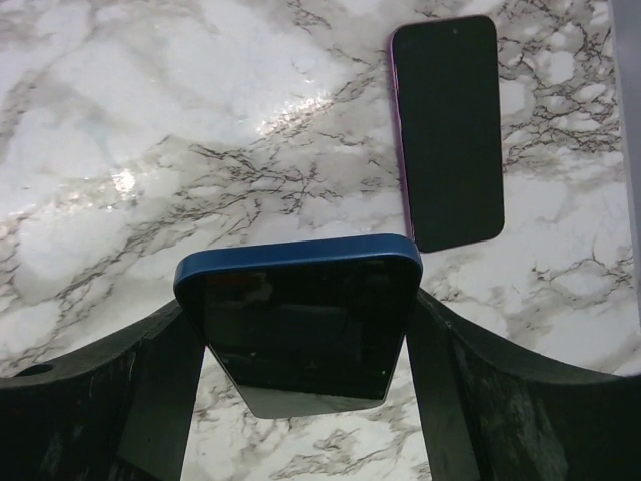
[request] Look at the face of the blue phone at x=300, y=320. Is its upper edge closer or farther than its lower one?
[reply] closer
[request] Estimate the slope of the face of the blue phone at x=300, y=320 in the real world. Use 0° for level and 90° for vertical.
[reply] 37 degrees
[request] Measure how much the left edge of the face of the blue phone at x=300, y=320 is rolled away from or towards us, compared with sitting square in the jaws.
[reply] 4 degrees towards us
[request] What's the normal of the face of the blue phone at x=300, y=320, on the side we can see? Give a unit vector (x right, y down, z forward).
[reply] [0.06, 0.75, -0.65]
